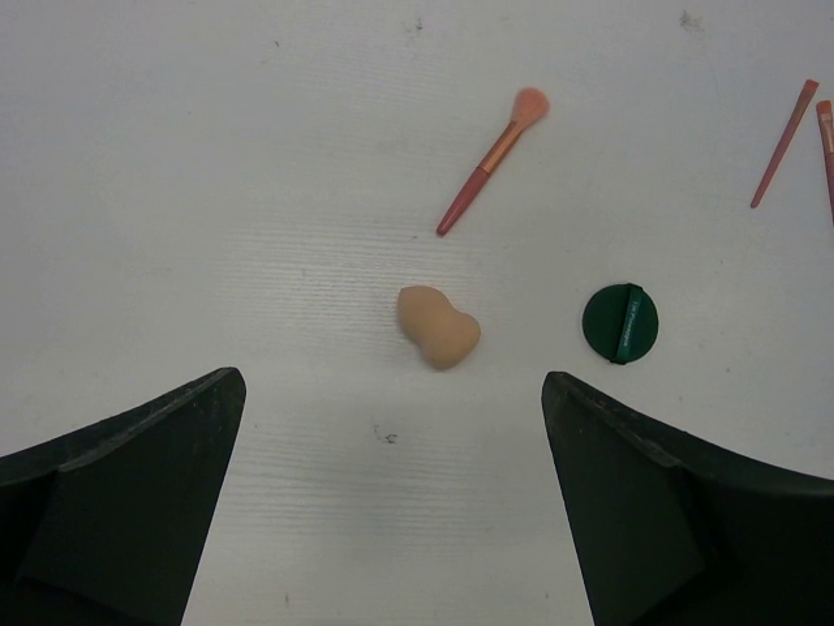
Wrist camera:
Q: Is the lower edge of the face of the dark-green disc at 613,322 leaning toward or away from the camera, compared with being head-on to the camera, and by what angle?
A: 8 degrees toward.
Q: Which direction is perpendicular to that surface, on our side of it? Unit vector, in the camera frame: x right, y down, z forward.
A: (-0.15, -0.15, -0.98)
